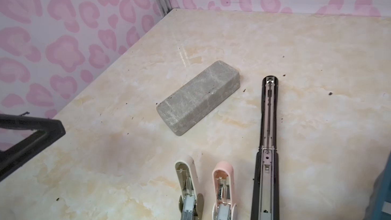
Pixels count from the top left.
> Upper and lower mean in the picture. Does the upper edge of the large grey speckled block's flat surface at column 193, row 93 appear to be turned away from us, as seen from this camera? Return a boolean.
true
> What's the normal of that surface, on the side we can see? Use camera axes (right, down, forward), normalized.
[-0.30, -0.67, -0.68]
